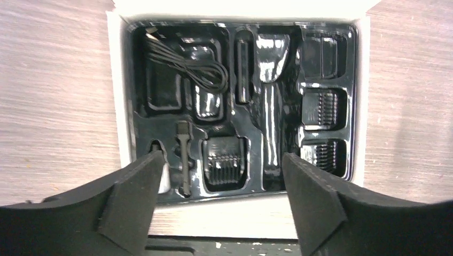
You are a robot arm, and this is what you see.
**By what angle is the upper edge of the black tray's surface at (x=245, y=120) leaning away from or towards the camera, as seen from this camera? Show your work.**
Normal (right, down, forward): (0.16, 0.12, -0.98)
Result: towards by 5 degrees

